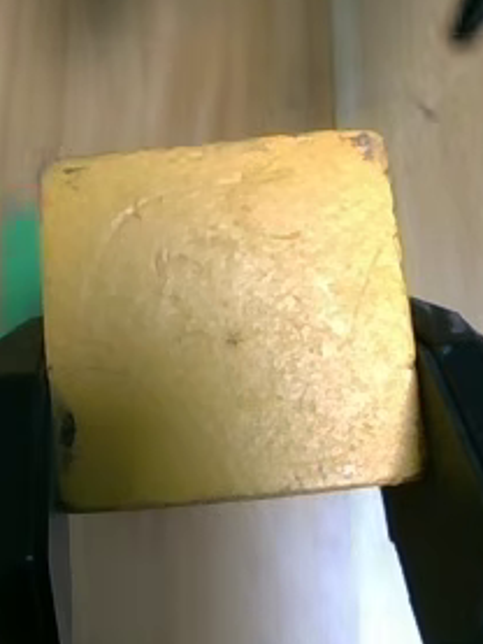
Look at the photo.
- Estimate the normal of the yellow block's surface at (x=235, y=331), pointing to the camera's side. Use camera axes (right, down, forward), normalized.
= x=0.07, y=-0.13, z=-0.99
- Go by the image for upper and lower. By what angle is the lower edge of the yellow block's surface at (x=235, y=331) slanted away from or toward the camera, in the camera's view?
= Toward the camera by 7°.
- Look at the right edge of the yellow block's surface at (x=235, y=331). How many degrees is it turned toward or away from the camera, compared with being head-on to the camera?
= Away from the camera by 4°.
